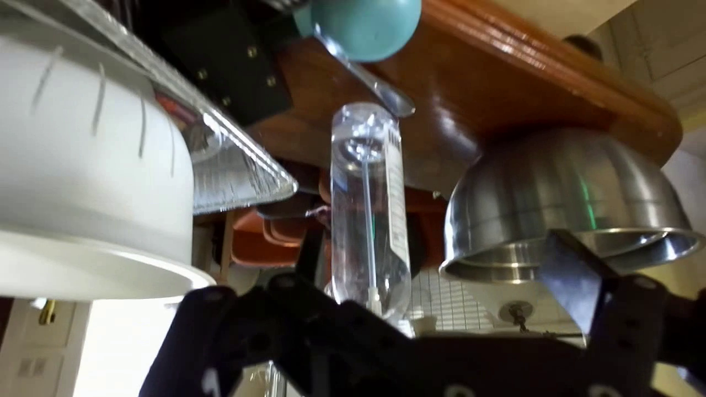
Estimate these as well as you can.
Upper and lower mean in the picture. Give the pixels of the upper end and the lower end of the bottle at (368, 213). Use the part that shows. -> (364, 102) and (371, 326)
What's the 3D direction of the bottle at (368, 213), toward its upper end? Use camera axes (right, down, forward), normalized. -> (-0.02, -0.93, 0.36)
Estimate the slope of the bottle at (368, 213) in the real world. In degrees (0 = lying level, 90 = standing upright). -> 85°
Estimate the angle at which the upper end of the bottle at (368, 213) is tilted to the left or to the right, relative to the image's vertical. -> 2° left
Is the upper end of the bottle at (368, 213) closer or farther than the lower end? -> farther
